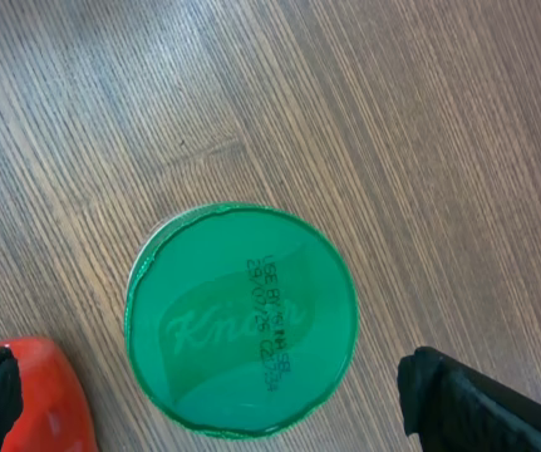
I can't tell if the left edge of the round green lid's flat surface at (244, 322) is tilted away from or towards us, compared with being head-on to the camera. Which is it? towards us
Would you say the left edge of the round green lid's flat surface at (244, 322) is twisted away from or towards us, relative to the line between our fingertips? towards us
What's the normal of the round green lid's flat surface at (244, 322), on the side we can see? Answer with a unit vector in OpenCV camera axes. x=0.28, y=0.01, z=-0.96
